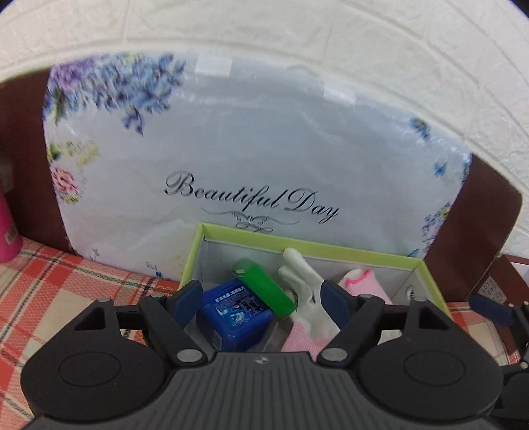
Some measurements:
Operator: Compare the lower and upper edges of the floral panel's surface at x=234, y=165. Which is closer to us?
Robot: Upper.
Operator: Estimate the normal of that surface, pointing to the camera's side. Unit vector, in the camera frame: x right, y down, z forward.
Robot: [0.02, 0.52, -0.85]
